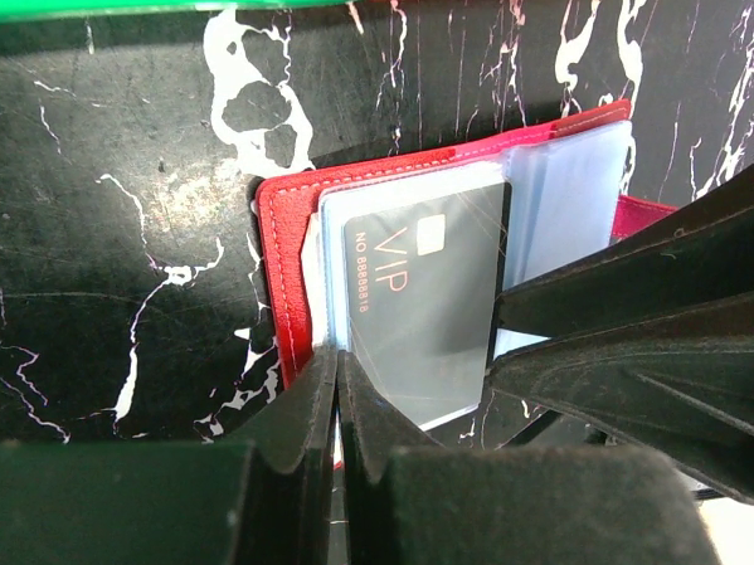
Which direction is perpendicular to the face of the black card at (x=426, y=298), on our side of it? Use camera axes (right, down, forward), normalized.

x=0.56, y=0.35, z=-0.75

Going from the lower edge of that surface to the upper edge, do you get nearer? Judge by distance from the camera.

Yep

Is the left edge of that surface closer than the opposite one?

Yep

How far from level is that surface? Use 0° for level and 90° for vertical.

6 degrees

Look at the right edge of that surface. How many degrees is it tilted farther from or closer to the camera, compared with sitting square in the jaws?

Farther by 30 degrees

